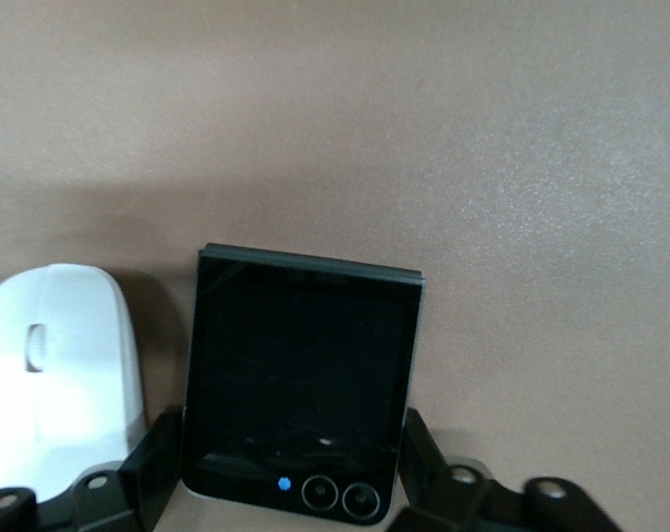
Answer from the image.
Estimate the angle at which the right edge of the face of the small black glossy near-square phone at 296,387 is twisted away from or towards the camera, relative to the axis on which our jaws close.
6 degrees towards
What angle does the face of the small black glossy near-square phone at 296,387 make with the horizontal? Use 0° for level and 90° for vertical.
0 degrees
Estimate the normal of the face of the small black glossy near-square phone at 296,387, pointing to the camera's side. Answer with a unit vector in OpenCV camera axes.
(-0.06, 0.03, -1.00)
